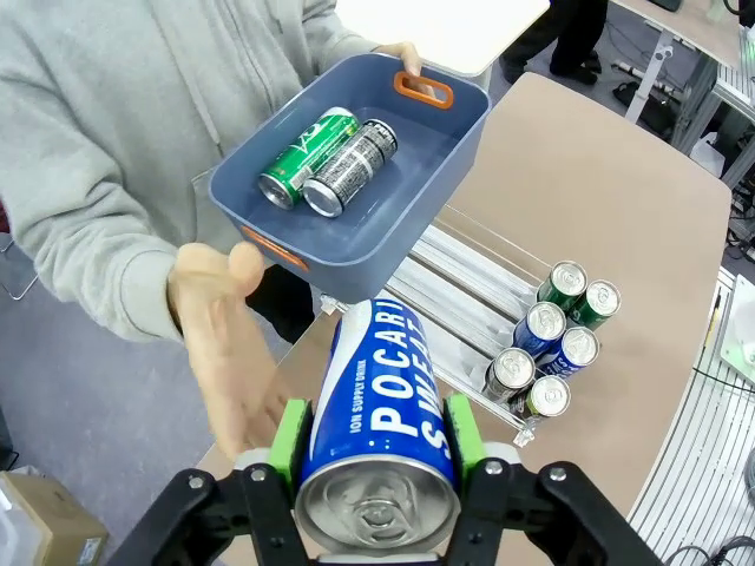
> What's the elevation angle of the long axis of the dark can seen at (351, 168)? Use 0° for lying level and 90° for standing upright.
2 degrees
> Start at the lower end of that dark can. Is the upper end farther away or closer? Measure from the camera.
farther away
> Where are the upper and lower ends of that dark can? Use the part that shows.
(390, 127) and (313, 208)
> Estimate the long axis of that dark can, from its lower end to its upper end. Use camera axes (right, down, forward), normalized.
x=0.56, y=-0.75, z=0.35
